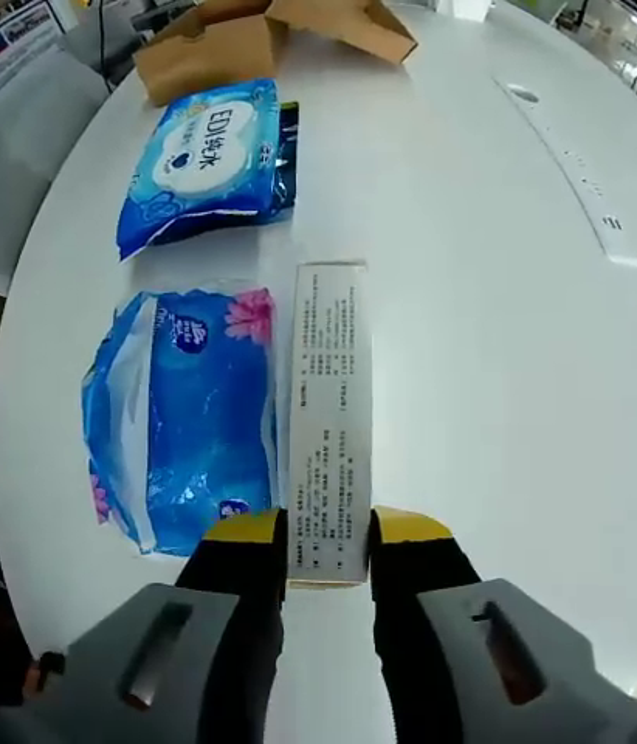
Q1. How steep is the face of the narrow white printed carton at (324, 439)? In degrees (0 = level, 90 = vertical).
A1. 3°.

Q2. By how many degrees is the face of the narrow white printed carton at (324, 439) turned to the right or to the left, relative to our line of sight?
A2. Left by 1°.

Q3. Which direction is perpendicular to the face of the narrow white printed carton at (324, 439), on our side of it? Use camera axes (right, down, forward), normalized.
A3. [-0.04, -0.22, -0.97]

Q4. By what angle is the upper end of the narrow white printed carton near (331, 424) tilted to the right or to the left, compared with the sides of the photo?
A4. 0°.

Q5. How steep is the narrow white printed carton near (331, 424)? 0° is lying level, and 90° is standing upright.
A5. 1°.

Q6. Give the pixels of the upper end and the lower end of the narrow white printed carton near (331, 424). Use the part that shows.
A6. (331, 261) and (330, 587)

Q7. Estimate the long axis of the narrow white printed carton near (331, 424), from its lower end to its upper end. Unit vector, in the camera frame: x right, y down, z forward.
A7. [0.01, -0.98, 0.21]

